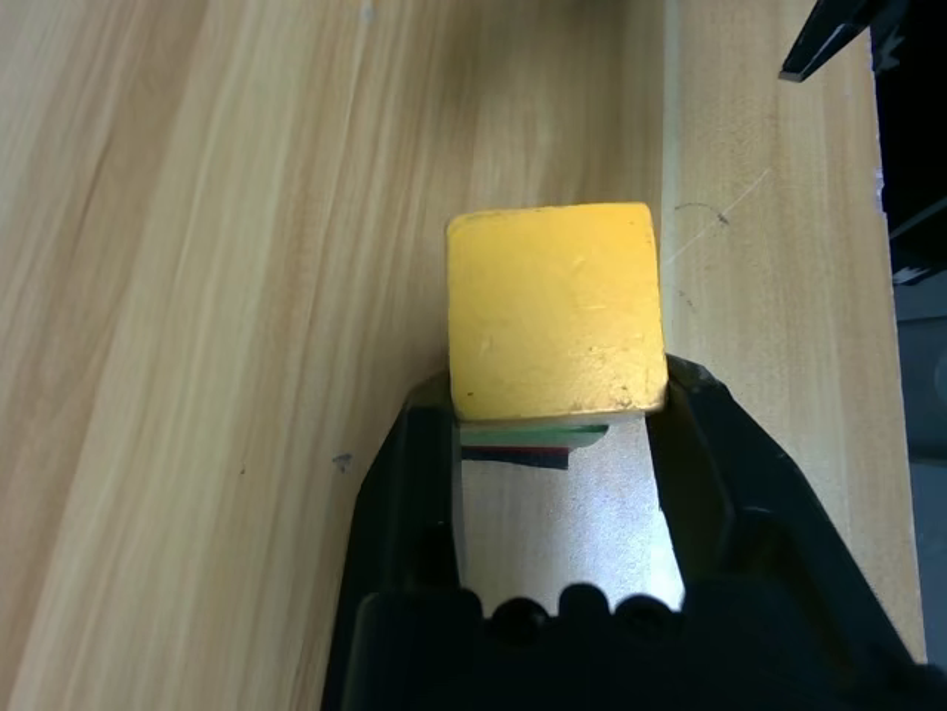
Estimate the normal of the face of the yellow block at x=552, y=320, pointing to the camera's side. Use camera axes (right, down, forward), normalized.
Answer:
[-0.05, -0.19, -0.98]
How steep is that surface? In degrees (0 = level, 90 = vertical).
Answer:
5°
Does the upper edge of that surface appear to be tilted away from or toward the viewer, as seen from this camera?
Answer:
Away from the viewer
